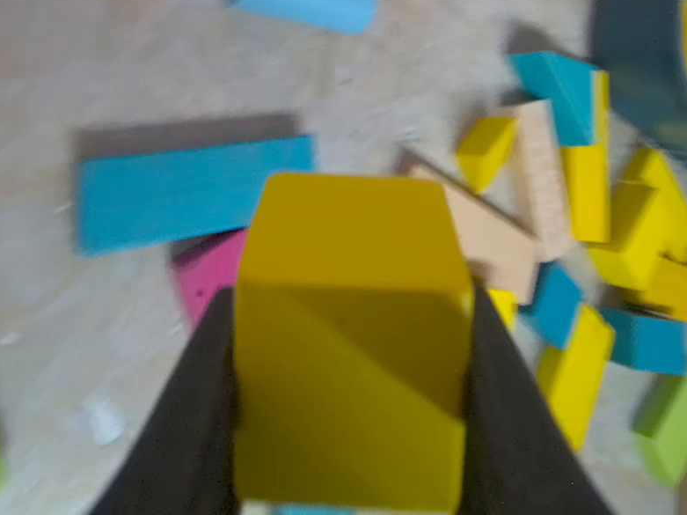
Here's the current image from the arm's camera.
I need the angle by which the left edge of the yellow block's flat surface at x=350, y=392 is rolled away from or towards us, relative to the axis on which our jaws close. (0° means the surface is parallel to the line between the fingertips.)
towards us by 1°
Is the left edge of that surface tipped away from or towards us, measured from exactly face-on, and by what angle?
towards us by 2°
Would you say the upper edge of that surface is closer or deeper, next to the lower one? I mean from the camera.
closer
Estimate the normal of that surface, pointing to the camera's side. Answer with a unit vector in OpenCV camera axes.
x=0.02, y=0.47, z=-0.88
